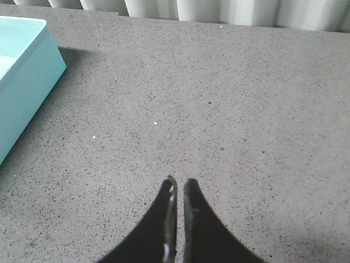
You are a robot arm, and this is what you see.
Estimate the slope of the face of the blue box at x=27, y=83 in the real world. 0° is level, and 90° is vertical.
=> 84°
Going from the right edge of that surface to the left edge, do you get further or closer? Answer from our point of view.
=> closer
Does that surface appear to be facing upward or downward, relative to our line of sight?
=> down
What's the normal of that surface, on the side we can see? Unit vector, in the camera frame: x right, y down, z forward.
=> x=0.97, y=0.21, z=-0.15
